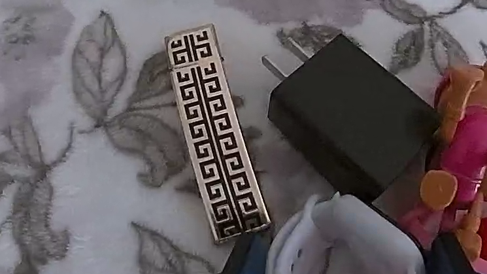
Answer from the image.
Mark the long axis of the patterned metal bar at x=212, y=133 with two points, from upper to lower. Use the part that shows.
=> x=186, y=30 and x=244, y=234
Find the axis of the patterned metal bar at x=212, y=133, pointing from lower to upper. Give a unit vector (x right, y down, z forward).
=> [-0.29, -0.92, 0.25]
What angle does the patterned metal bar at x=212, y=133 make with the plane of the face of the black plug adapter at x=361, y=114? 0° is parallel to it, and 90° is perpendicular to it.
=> 6°.
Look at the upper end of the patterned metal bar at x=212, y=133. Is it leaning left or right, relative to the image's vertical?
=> Left.
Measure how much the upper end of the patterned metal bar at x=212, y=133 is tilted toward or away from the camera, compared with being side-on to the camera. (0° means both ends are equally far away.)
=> 17° away.
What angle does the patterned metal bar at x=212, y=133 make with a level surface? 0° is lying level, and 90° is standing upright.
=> 1°.
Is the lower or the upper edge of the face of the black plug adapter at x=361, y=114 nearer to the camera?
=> Lower.
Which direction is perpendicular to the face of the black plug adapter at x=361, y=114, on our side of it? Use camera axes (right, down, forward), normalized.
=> [-0.06, -0.34, -0.94]
